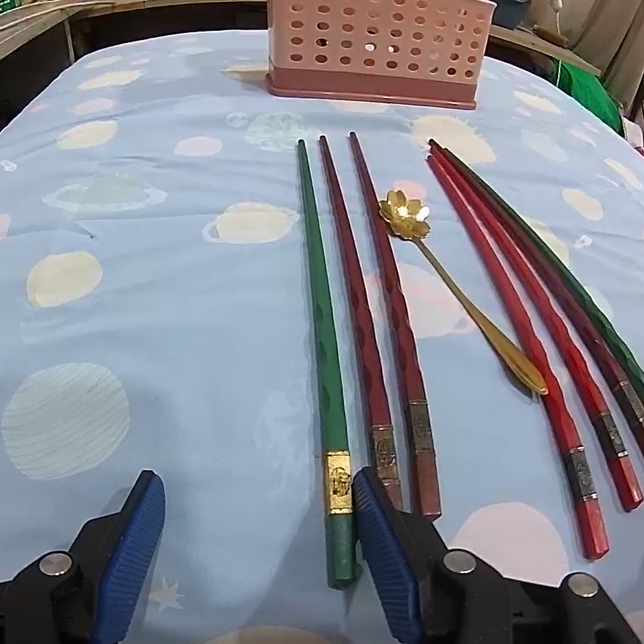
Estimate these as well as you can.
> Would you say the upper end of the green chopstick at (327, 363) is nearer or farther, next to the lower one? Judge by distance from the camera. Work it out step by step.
Ends: upper (298, 140); lower (343, 588)
Axis, lower to upper (right, down, forward): x=-0.08, y=-0.76, z=0.65
Result: Farther
